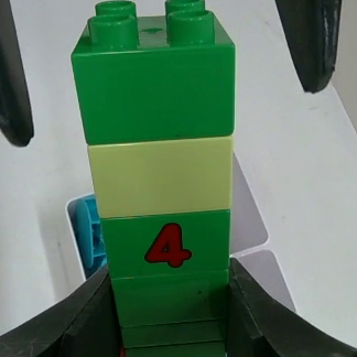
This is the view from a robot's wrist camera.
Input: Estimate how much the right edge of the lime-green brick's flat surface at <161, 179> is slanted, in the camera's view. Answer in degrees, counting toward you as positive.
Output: -3
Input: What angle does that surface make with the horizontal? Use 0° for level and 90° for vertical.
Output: 61 degrees
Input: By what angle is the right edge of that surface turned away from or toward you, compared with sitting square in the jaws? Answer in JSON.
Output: {"direction": "away", "degrees": 6}
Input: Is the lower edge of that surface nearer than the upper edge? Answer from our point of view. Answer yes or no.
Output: No
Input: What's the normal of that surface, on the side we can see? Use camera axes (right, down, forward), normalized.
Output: x=0.08, y=0.50, z=-0.86
